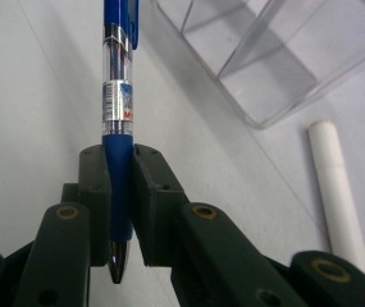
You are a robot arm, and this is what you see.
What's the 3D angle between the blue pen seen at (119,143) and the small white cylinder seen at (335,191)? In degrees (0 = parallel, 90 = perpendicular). 20 degrees
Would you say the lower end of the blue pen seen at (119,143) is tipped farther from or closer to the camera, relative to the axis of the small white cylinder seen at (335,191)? farther
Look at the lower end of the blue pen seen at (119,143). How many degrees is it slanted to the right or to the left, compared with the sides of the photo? 1 degree right
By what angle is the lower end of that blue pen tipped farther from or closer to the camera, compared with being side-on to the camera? 1 degree farther
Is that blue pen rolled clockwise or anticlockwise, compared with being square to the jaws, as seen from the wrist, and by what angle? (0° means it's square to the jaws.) 1 degree anticlockwise
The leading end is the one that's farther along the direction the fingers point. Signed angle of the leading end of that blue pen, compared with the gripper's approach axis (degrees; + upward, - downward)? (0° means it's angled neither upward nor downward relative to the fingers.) 75
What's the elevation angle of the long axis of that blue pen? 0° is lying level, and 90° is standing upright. 21 degrees
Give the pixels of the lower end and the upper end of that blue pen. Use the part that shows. (120,283) and (117,0)
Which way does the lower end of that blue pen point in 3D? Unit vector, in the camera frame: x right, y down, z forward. (0.00, 1.00, 0.05)
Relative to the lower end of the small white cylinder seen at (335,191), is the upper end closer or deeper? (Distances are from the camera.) deeper
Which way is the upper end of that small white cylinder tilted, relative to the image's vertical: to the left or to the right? left
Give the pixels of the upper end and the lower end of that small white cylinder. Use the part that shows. (321,120) and (352,269)
